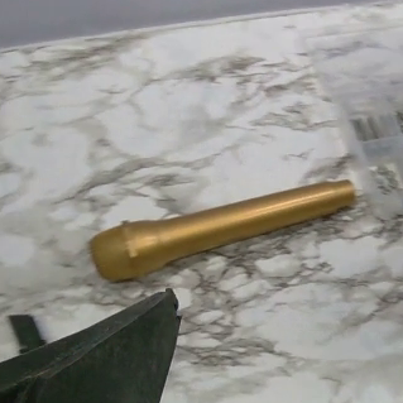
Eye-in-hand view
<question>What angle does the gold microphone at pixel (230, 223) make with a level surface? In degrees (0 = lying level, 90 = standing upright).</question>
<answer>4 degrees</answer>
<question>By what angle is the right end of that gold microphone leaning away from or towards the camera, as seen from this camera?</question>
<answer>9 degrees away</answer>
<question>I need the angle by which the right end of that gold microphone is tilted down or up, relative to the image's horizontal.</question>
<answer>15 degrees up</answer>
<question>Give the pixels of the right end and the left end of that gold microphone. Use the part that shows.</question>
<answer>(354, 189) and (94, 261)</answer>
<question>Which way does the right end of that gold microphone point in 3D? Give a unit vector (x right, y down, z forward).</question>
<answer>(0.96, -0.26, 0.11)</answer>
